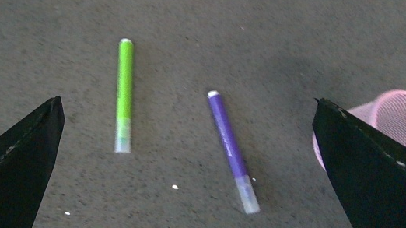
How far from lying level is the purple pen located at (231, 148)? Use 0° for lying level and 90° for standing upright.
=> 0 deg
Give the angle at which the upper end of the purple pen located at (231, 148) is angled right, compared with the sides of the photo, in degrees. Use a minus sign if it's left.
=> -19
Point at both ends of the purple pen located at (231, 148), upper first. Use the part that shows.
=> (212, 91) and (253, 213)
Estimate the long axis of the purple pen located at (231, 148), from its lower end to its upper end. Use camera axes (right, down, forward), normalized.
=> [-0.29, -0.94, 0.17]
